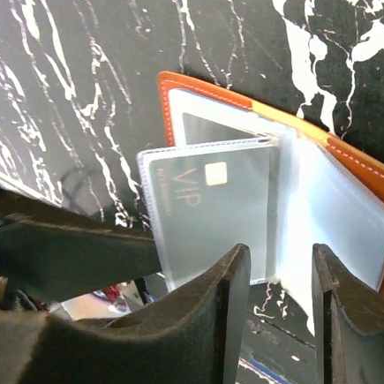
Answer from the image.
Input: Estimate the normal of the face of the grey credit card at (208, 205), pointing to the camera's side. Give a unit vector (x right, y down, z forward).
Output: [0.17, 0.53, -0.83]
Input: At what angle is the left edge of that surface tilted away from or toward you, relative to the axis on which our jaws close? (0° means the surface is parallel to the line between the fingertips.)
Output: 22° toward me
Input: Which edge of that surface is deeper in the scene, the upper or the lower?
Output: The lower edge
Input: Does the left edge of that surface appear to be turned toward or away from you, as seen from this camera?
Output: Toward me
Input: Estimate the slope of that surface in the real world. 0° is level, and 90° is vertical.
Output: 57°
